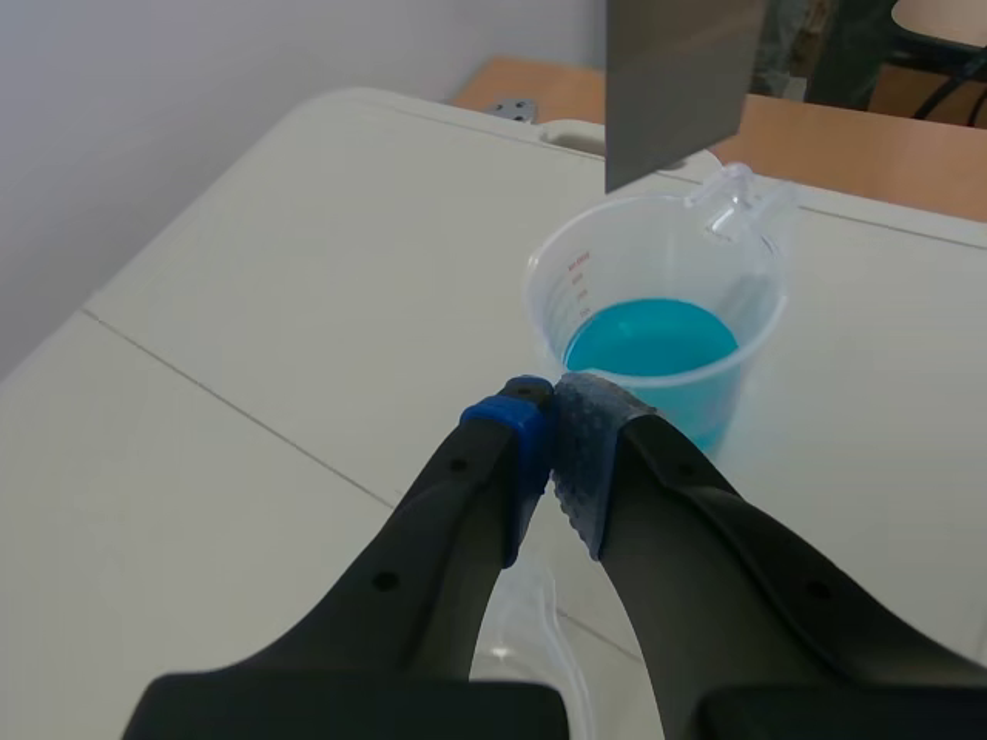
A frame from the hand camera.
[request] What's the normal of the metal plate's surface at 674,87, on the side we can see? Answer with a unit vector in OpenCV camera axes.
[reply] [0.37, 0.68, -0.63]
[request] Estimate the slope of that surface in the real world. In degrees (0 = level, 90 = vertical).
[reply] 87 degrees
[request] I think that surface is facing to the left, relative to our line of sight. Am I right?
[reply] no
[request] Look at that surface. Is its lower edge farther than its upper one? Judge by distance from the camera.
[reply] yes
